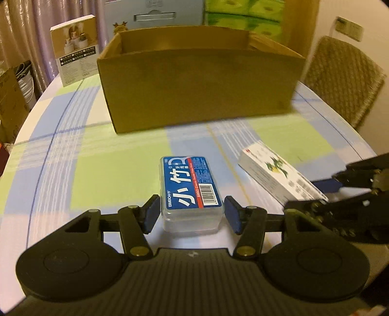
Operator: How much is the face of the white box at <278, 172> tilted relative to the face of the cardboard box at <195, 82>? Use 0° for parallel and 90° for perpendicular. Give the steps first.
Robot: Normal (right, down, forward): x=0.02, y=-0.68, z=-0.73
Other normal: x=0.25, y=0.75, z=-0.61
Result: 87 degrees
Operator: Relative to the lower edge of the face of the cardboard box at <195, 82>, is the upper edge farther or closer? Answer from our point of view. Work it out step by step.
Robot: Normal (right, down, forward): x=0.25, y=0.75, z=-0.61
Result: closer
